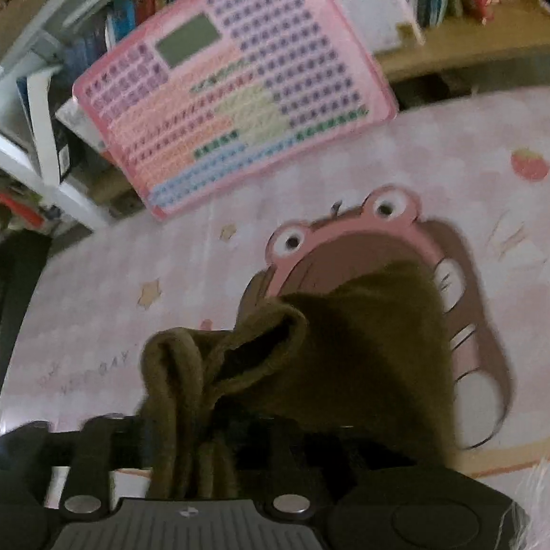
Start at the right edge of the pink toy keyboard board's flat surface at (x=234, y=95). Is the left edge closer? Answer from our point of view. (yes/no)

no

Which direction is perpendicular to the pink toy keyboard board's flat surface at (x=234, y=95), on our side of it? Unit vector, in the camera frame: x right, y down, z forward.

(-0.16, 0.51, -0.85)

